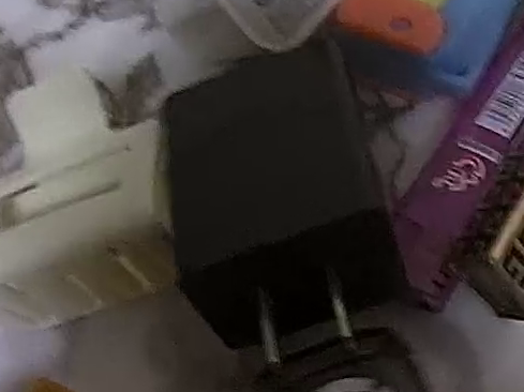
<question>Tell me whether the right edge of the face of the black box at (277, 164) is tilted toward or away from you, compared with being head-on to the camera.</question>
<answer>toward me</answer>
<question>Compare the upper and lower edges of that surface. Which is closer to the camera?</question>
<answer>the lower edge</answer>
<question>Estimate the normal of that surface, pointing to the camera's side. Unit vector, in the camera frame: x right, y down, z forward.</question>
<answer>x=-0.32, y=-0.61, z=-0.73</answer>
